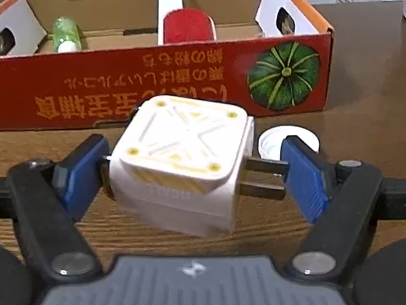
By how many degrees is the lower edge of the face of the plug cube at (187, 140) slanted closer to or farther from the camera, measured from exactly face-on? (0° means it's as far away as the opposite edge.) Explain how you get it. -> Normal (right, down, forward): (0.04, -0.70, -0.72)
Result: Closer by 46°
